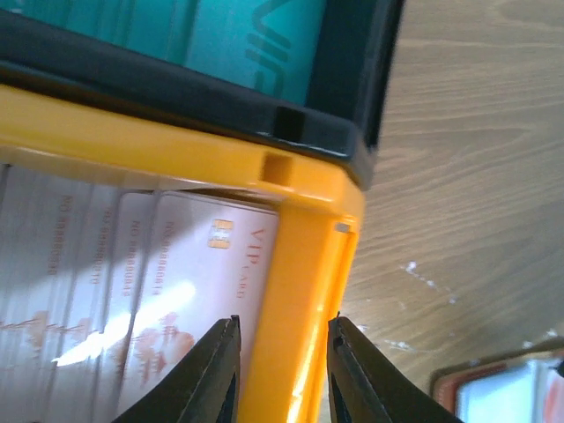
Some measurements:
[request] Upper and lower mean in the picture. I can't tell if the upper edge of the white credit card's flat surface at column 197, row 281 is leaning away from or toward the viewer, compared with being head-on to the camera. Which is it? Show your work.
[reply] Normal (right, down, forward): [0.41, 0.10, -0.91]
Result: toward the viewer
